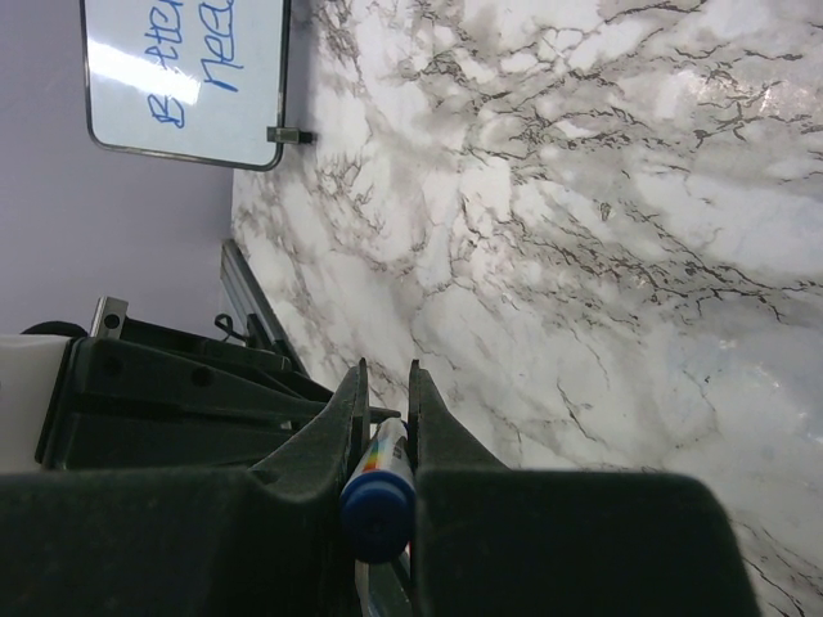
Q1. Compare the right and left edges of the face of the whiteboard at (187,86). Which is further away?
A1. left

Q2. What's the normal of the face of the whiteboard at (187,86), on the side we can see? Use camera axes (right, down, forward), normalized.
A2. (-0.26, 0.24, -0.93)

